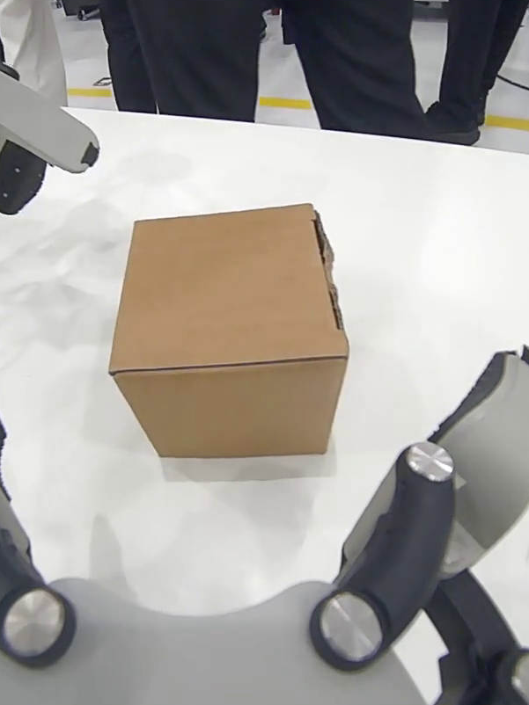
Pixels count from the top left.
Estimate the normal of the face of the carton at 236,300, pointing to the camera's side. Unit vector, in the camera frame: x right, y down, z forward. (-0.07, -0.54, -0.84)
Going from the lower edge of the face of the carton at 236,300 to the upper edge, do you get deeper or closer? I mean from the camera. Deeper
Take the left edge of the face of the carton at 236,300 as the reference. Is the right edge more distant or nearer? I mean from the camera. Nearer
